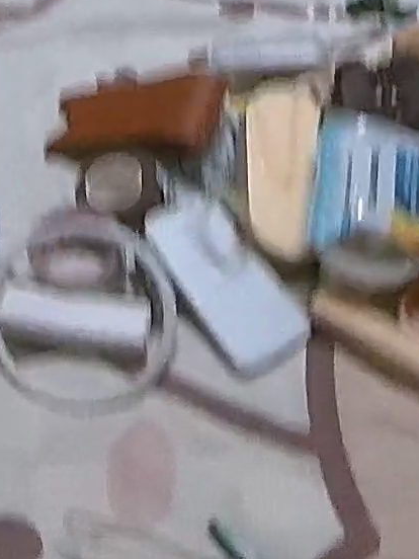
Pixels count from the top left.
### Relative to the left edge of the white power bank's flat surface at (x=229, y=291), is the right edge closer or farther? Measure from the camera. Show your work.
Normal (right, down, forward): (0.15, -0.46, -0.87)
Result: farther

